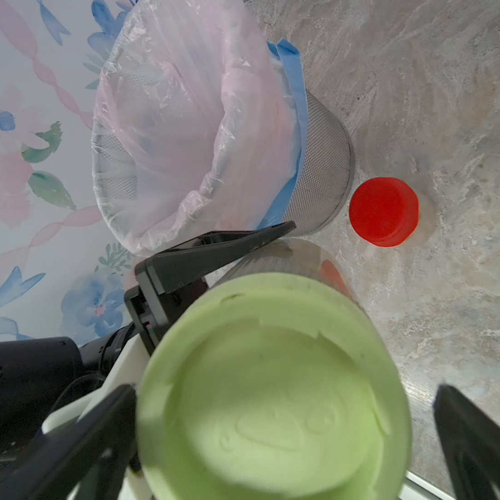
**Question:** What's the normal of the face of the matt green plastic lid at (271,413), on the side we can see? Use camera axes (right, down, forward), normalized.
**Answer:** x=-0.19, y=0.18, z=-0.97

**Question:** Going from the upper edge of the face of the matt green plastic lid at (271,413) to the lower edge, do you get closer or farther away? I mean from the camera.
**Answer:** Farther away.

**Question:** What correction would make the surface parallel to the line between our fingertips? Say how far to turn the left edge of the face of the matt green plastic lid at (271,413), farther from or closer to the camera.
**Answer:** Turn it closer to the camera by 3 degrees.

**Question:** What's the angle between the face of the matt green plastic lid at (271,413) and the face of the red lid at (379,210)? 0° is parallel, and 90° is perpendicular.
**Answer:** 31 degrees.

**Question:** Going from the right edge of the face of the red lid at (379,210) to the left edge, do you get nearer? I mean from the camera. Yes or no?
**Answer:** No.

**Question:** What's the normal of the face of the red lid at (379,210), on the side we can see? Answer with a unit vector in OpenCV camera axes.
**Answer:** x=-0.66, y=0.04, z=-0.75

